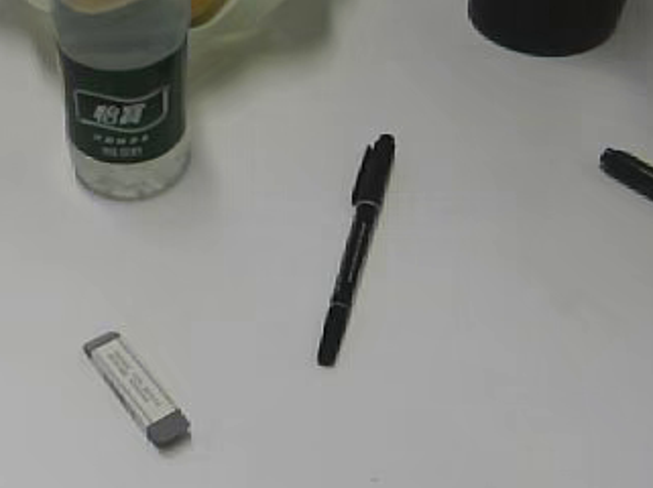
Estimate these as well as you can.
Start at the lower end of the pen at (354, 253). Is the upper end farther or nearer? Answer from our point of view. Farther.
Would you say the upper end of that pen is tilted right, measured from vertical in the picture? Yes.
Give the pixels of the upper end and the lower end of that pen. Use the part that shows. (385, 134) and (325, 366)
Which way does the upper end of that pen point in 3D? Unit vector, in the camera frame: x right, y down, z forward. [0.19, -0.71, 0.68]
